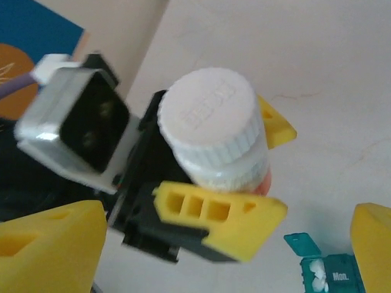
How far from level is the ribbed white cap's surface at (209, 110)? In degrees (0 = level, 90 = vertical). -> 28°
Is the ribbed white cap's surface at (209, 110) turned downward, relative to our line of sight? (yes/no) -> no
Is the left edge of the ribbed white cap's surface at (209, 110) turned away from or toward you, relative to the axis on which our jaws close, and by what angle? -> 8° away
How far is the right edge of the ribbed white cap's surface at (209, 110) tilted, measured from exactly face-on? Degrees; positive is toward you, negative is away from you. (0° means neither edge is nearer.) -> 13
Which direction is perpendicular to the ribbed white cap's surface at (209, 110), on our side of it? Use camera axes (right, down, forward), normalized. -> [-0.23, -0.41, -0.88]
